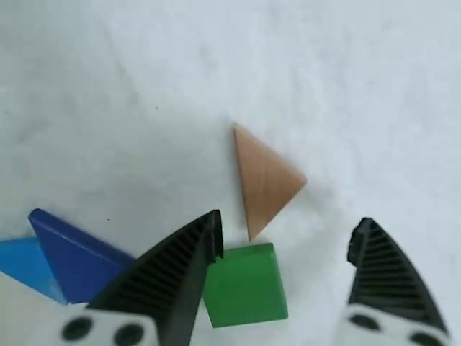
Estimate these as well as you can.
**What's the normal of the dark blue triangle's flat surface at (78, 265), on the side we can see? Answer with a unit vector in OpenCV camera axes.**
(-0.08, 0.36, -0.93)

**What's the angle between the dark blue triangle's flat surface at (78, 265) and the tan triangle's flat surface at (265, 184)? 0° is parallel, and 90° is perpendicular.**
1 degree.

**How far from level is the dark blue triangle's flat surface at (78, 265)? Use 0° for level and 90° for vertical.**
2 degrees.

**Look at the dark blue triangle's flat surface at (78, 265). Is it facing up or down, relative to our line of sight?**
Down.

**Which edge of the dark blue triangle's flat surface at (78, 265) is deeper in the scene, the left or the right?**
Left.

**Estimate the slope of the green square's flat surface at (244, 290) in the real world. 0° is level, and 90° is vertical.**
1 degree.

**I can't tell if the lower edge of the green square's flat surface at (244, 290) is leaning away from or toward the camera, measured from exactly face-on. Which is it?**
Away.

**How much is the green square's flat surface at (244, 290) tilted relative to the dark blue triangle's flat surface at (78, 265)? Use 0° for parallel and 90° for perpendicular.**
1 degree.

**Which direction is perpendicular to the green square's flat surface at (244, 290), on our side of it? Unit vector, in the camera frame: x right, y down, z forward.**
(-0.07, 0.37, -0.93)

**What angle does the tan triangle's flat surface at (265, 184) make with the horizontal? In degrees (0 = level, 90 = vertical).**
1 degree.

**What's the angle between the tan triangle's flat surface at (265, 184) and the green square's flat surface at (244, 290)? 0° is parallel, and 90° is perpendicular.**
1 degree.

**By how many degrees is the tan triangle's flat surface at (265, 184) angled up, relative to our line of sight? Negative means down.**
-24

